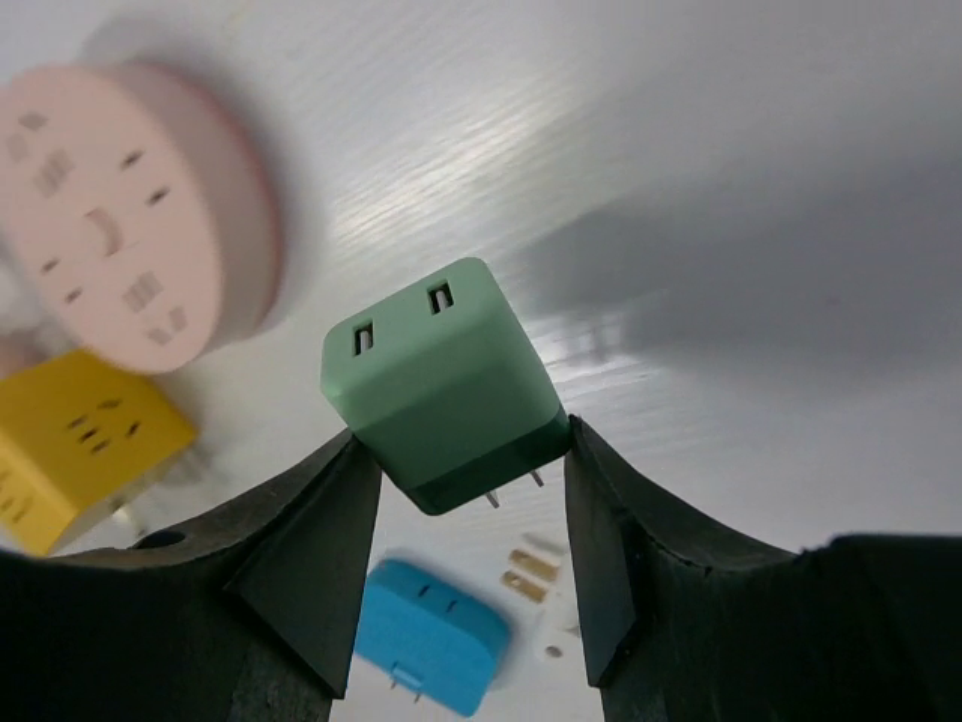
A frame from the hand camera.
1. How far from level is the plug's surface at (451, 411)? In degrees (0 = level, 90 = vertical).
30°
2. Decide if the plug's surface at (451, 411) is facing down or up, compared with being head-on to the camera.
Down
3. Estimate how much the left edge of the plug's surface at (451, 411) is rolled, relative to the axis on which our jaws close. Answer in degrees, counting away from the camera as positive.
-9
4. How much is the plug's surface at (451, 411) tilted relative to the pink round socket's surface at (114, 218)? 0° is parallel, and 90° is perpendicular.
29°
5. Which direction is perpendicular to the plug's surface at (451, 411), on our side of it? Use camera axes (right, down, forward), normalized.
x=0.14, y=0.54, z=-0.83
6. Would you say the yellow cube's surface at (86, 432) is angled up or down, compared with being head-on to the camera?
Up
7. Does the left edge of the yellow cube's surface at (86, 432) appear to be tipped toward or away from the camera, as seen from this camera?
Toward
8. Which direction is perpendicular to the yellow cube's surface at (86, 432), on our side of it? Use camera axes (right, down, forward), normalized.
x=0.66, y=-0.39, z=-0.64
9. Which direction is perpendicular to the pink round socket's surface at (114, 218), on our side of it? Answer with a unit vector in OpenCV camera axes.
x=-0.35, y=0.42, z=-0.84
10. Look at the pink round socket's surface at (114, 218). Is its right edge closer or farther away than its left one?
Closer
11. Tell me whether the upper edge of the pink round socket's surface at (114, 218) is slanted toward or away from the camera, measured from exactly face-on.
Toward
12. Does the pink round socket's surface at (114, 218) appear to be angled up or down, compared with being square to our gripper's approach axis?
Up
